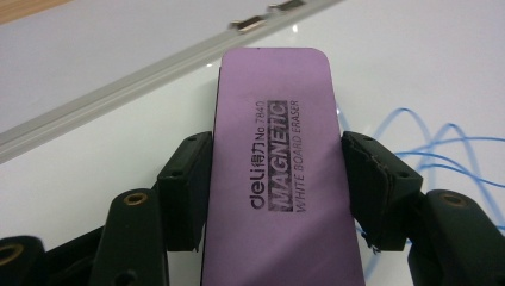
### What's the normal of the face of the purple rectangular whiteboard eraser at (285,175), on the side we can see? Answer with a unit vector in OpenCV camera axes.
x=0.01, y=-0.43, z=-0.90

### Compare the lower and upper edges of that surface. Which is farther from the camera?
the upper edge

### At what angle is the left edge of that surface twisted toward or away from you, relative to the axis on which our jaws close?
toward me by 1°

